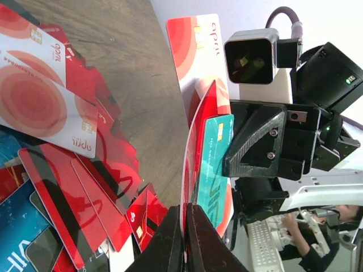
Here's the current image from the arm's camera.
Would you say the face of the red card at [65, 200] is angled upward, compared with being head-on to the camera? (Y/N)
Y
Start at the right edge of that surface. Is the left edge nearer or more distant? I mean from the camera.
Nearer.
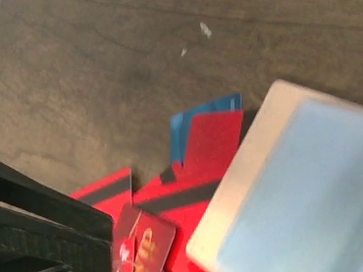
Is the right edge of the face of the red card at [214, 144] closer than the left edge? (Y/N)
Y
